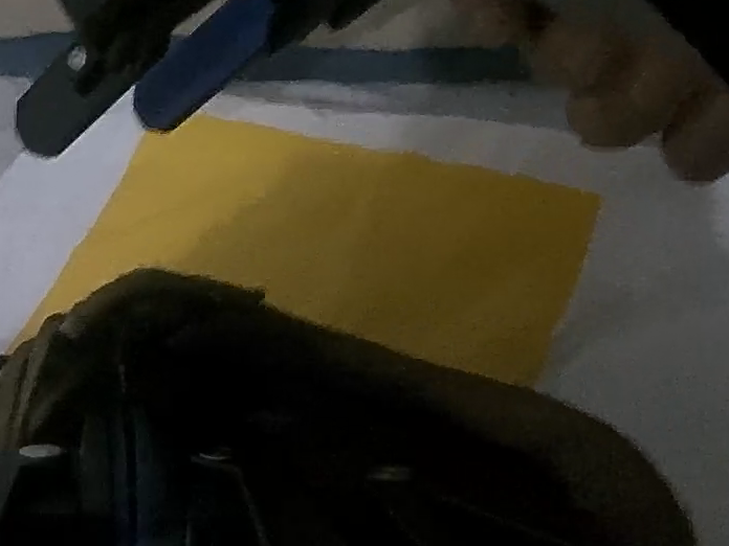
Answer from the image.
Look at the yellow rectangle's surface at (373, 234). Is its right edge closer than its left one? Yes.
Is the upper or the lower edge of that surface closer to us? Lower.
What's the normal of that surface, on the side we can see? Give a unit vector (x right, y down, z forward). (-0.37, -0.50, -0.78)
